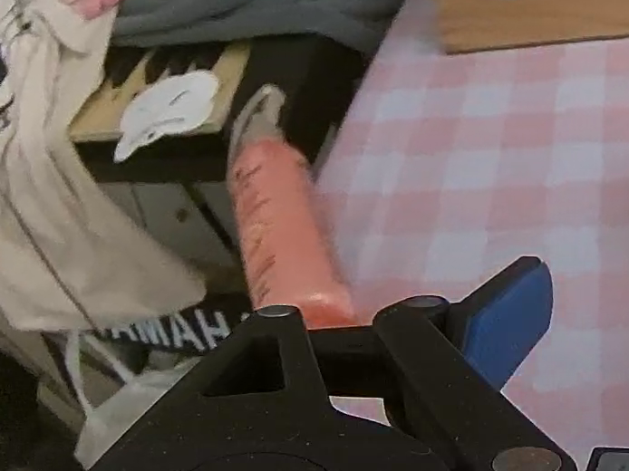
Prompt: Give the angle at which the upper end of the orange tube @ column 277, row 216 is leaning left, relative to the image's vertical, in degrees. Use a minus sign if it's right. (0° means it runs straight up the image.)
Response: 17

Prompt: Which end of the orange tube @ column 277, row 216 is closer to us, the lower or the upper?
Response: The lower end.

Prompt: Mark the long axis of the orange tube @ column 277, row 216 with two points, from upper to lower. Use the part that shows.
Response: column 245, row 91 and column 320, row 338

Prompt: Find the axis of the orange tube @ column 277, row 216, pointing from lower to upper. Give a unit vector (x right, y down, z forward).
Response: (-0.24, -0.62, 0.75)

